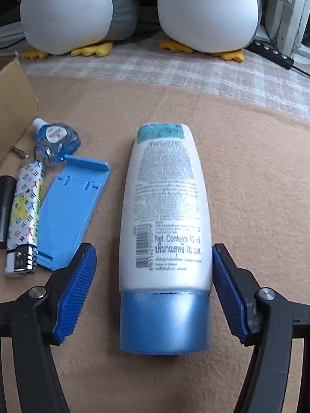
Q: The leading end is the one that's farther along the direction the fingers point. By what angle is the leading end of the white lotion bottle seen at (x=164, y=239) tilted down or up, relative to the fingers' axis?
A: up by 46°
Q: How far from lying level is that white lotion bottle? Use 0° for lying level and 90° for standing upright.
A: 2°
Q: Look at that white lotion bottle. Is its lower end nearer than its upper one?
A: yes
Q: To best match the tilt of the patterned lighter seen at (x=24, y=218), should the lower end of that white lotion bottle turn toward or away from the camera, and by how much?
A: turn it toward the camera by 5°
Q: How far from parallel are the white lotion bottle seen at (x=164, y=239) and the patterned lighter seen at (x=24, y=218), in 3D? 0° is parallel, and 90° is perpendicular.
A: 11°
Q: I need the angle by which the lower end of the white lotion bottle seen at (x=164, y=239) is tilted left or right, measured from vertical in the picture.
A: right by 2°
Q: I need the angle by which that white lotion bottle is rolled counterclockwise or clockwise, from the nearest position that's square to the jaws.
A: counterclockwise by 1°
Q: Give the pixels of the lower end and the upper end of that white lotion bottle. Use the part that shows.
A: (x=167, y=354) and (x=159, y=122)
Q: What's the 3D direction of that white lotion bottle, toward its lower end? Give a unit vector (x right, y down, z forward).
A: x=0.02, y=0.91, z=-0.41
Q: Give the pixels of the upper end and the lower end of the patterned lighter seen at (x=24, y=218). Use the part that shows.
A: (x=33, y=160) and (x=20, y=276)
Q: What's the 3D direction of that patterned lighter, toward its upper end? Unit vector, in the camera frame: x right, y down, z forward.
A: x=-0.18, y=-0.85, z=0.49
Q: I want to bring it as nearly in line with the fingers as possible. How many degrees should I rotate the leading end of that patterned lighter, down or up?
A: turn it down by 40°
